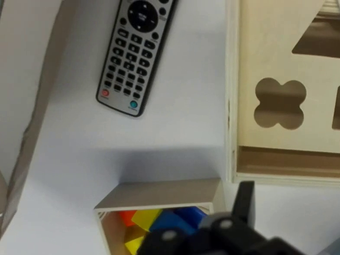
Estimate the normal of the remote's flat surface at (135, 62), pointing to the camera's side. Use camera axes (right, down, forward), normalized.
x=-0.29, y=0.28, z=-0.92
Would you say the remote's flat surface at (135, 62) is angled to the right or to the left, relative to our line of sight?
to the left
